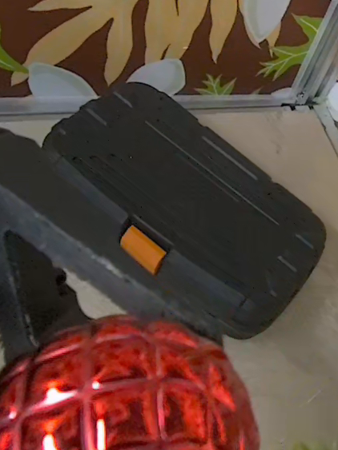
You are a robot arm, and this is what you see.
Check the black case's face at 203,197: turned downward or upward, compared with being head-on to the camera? Up
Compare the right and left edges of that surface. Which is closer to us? Left
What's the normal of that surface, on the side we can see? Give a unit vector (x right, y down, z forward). (0.19, -0.54, -0.82)
